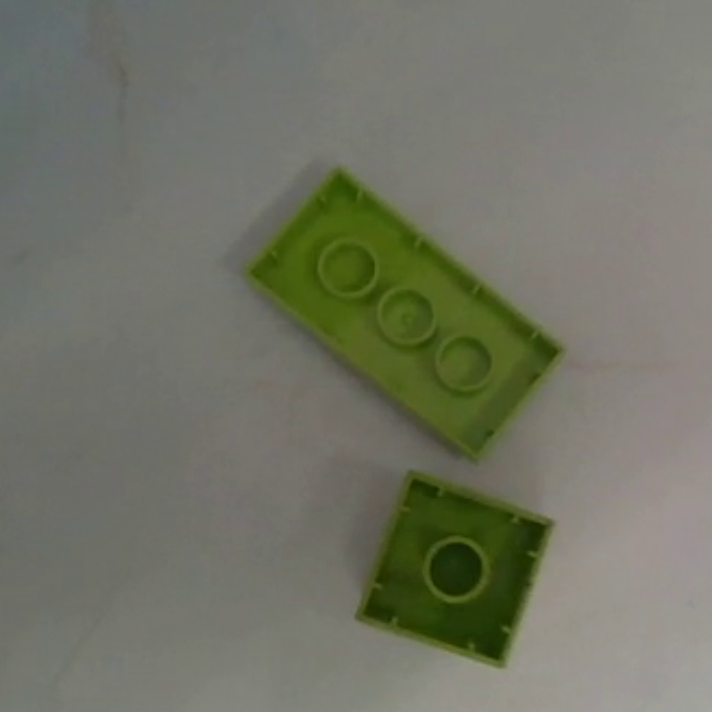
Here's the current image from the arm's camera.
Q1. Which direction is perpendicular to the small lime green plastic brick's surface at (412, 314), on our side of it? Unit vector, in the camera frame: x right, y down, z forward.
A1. x=-0.14, y=-0.18, z=-0.97

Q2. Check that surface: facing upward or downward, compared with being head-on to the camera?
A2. Upward.

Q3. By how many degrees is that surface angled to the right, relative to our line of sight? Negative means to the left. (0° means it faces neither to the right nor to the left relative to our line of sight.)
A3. -4

